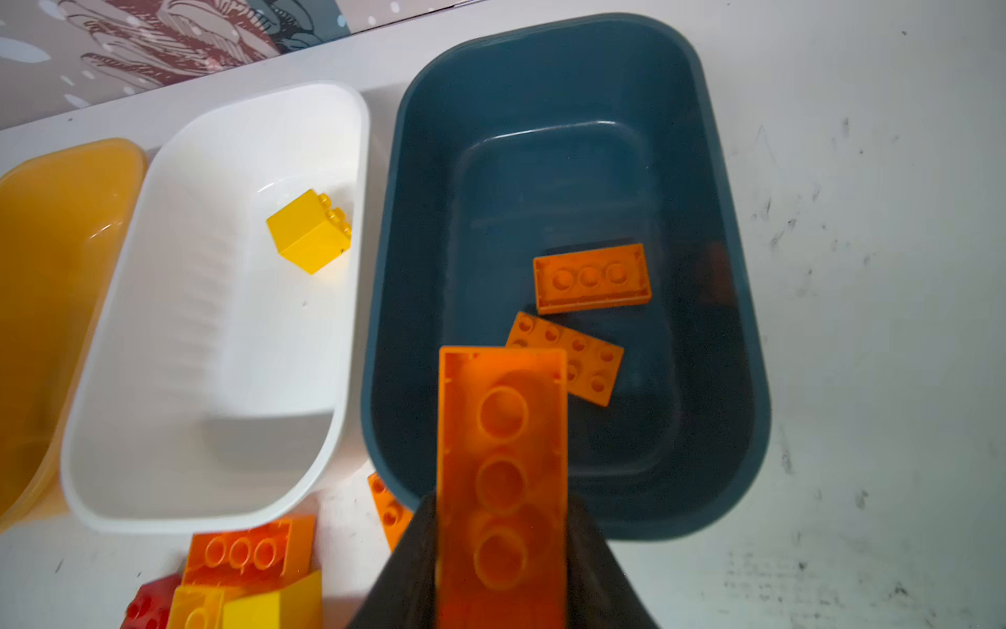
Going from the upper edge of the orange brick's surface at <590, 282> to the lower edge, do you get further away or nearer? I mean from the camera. nearer
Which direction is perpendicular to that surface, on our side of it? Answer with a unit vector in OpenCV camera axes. [-0.16, -0.19, -0.97]
